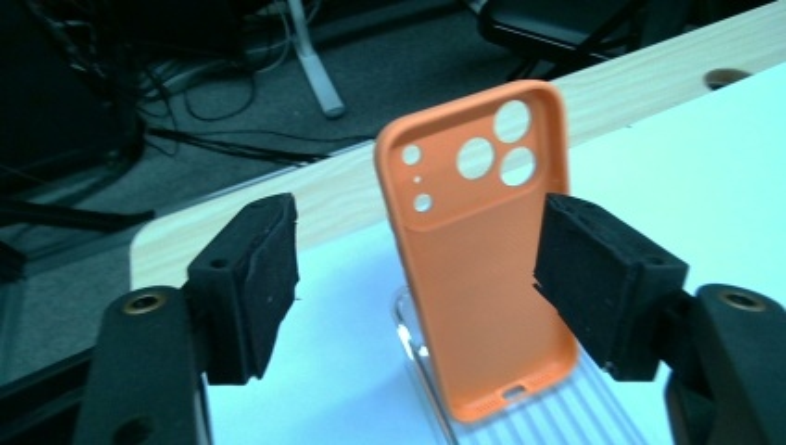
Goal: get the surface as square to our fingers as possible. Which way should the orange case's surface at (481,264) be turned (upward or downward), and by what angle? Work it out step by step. Normal (right, down, forward): x=0.25, y=0.32, z=-0.91
Fingers: x=0.00, y=-0.30, z=0.95
Result: turn it up by 2°
